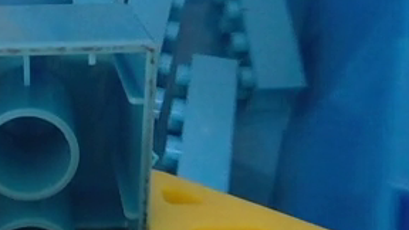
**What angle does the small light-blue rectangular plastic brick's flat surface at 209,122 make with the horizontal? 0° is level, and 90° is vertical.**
1 deg.

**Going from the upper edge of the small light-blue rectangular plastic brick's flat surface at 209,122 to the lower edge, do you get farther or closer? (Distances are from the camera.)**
Closer.

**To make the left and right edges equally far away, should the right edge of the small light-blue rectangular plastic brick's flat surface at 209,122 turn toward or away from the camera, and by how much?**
Turn it 10 deg toward the camera.

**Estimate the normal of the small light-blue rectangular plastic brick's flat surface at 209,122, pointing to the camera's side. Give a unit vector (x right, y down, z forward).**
(0.15, -0.25, -0.96)

